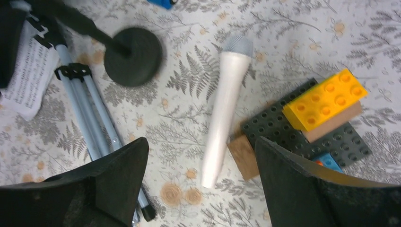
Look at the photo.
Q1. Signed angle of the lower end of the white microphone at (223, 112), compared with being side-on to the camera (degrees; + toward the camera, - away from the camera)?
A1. -5

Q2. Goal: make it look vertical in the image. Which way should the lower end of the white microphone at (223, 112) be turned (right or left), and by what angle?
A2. turn it right by 13 deg

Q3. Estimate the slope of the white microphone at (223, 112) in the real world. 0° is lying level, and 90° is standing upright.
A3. 5 deg

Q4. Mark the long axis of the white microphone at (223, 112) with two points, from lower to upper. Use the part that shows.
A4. (206, 187) and (240, 35)

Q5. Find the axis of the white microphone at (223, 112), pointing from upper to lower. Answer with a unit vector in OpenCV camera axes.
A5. [-0.20, 0.97, 0.10]

